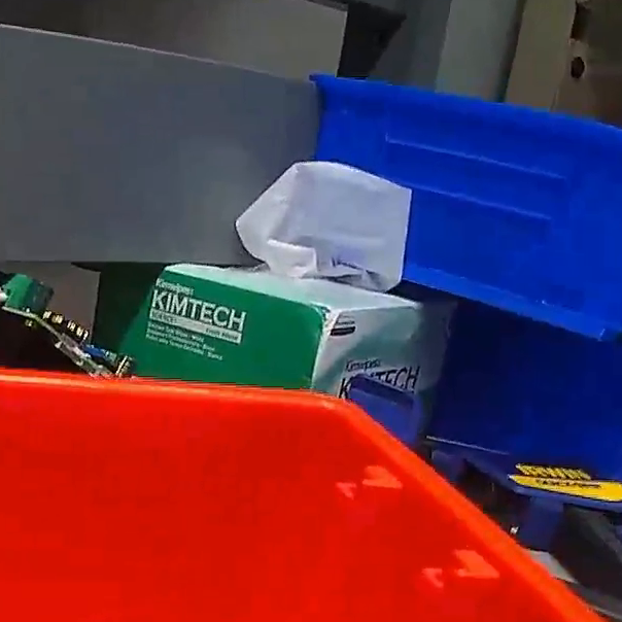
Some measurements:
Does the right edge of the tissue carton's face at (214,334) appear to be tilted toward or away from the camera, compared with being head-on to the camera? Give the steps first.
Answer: Normal (right, down, forward): x=-0.47, y=-0.01, z=-0.88
Result: toward
